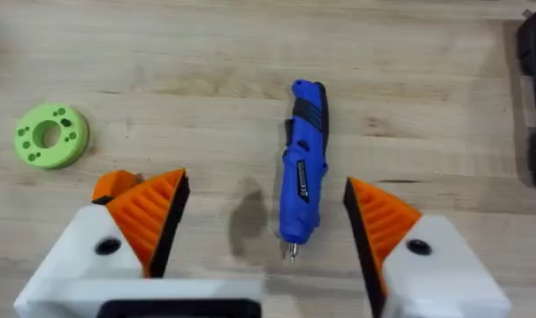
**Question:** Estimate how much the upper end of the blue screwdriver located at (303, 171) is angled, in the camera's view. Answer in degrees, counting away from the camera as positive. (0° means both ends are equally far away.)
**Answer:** 14

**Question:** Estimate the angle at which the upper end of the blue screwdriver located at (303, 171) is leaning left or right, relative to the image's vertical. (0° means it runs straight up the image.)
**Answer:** 6 deg right

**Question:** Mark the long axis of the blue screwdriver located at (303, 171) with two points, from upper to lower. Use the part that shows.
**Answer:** (312, 80) and (293, 263)

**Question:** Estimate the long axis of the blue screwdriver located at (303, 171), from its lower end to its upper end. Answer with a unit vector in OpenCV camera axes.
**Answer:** [0.13, -0.96, 0.25]

